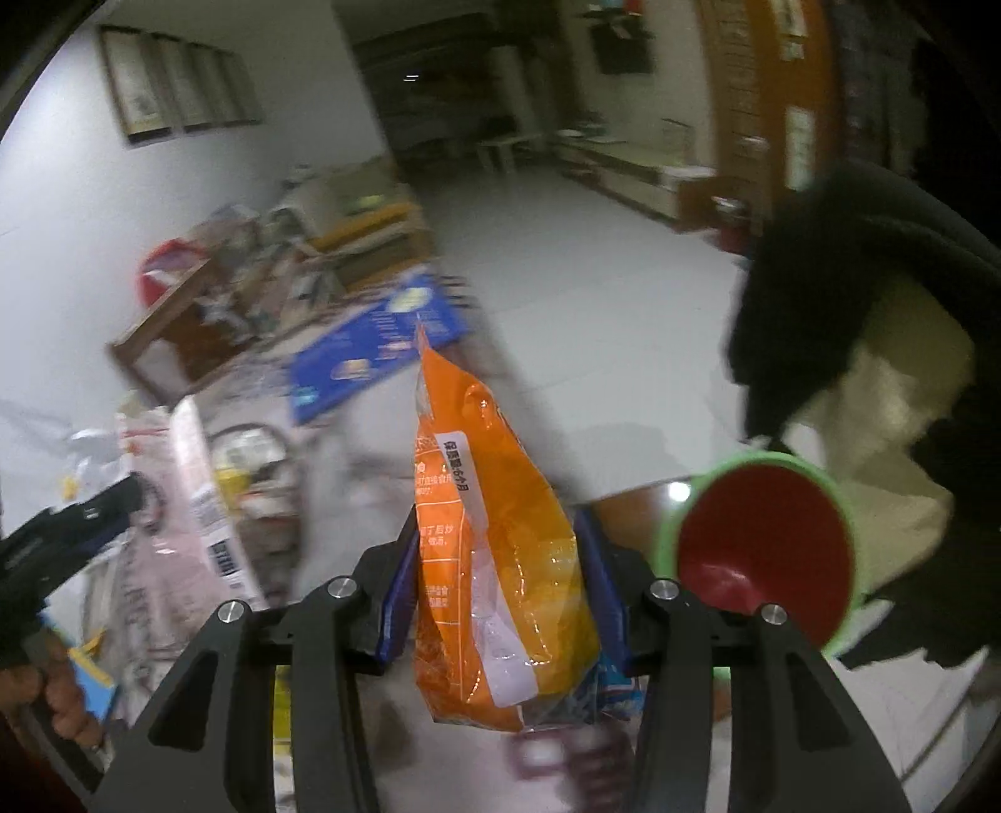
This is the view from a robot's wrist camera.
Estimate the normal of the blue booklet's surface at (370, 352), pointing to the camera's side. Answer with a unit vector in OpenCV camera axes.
(-0.23, -0.63, -0.74)
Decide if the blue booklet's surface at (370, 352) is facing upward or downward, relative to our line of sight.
Up
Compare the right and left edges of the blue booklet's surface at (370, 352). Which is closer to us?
Right
